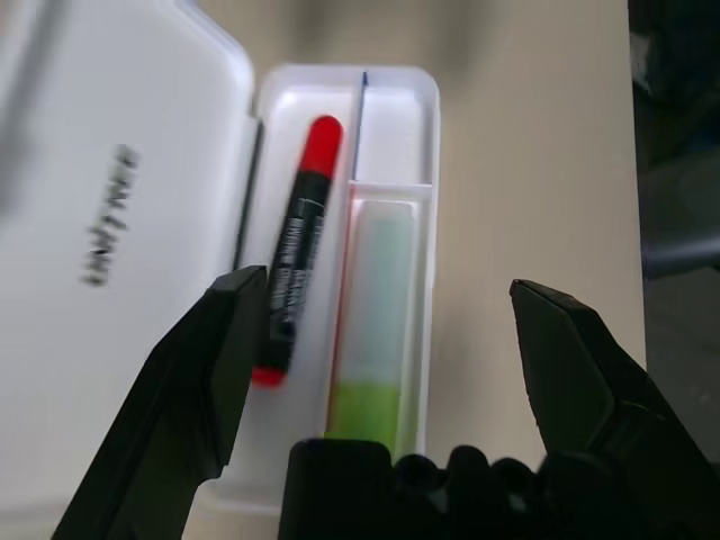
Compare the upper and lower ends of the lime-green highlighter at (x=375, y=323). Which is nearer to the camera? the lower end
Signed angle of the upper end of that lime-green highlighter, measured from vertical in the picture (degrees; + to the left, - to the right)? -5
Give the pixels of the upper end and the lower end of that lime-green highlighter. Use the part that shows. (x=386, y=201) and (x=363, y=451)
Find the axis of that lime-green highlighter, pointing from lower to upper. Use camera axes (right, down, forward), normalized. [0.10, -0.91, 0.40]
